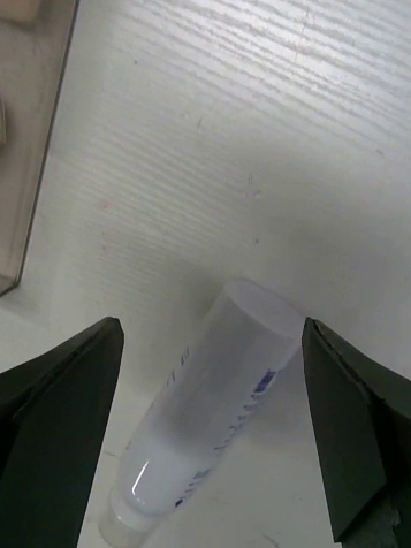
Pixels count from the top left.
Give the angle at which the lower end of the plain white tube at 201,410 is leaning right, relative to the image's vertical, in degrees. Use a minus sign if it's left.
-33
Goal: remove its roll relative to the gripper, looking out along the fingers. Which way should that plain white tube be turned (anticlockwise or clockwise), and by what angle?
Turn it 32 degrees anticlockwise
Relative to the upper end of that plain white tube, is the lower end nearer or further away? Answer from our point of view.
Further away
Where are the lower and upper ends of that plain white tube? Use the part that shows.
113,546 and 276,294
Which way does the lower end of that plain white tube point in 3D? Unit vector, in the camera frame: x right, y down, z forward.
(-0.46, 0.82, 0.34)
